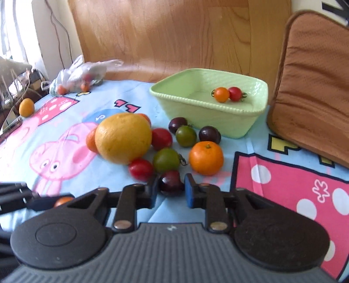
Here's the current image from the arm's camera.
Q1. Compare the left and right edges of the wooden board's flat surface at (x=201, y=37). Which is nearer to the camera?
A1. Right.

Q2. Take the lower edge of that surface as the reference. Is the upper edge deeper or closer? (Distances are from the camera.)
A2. Closer.

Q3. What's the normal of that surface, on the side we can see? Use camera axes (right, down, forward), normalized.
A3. x=-0.50, y=0.67, z=-0.55

